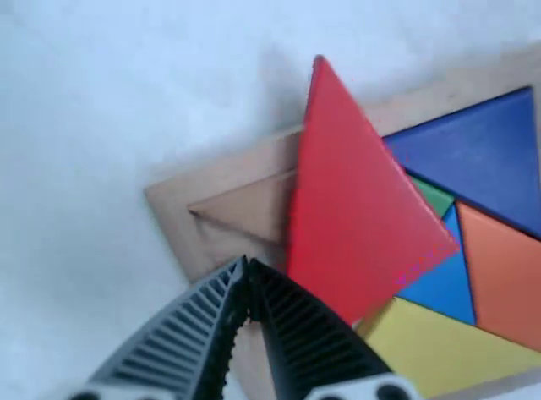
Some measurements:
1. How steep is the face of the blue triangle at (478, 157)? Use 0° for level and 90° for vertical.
1 degree
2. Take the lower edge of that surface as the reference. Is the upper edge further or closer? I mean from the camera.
closer
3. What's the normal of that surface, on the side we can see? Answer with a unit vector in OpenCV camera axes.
(0.00, 0.34, -0.94)
